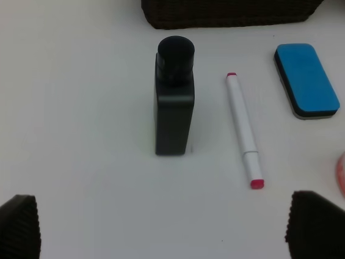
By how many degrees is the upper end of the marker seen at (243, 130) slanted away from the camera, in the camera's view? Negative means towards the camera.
32
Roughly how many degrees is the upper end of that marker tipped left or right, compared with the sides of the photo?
14° left
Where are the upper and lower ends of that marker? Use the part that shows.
(229, 72) and (258, 189)
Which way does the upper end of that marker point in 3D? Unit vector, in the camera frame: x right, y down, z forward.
x=-0.09, y=-0.83, z=0.54
